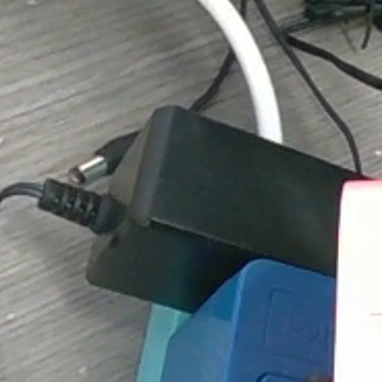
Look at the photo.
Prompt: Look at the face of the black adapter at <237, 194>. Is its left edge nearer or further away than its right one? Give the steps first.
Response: Normal (right, down, forward): x=0.32, y=-0.48, z=-0.82
Result: nearer

